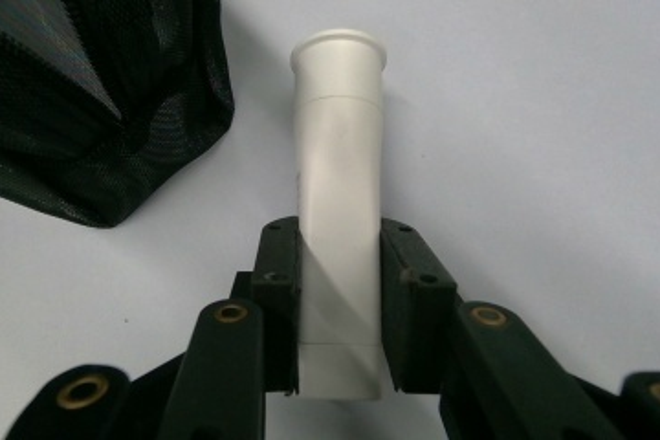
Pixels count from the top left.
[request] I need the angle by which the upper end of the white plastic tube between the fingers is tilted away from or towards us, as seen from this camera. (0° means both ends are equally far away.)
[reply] away from us by 3°
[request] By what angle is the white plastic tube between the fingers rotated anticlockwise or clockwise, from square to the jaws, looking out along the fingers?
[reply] 0°
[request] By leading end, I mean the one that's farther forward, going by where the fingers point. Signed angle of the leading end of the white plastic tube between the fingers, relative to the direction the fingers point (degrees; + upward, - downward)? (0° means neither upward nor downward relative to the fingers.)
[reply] 71
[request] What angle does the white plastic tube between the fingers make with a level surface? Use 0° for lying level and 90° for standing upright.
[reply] 13°
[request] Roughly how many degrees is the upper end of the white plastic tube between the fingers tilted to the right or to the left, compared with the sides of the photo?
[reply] 0°
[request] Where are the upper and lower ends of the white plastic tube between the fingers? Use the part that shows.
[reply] x=341, y=29 and x=341, y=399
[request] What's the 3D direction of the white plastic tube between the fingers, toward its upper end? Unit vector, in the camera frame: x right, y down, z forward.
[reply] x=0.00, y=-1.00, z=0.03
